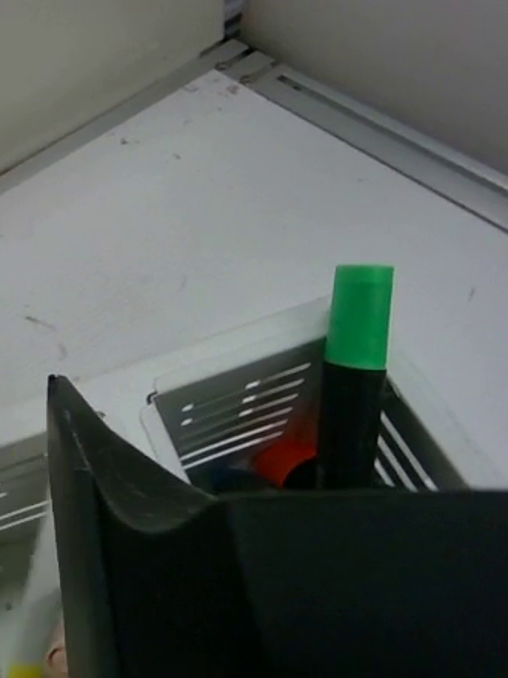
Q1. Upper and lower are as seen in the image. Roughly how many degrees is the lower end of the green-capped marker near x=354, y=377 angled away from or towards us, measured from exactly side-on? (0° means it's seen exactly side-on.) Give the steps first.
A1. Ends: lower x=345, y=492; upper x=361, y=265
Axis, upper to lower (right, down, forward): (-0.07, 1.00, 0.05)
Result: Away by 5°

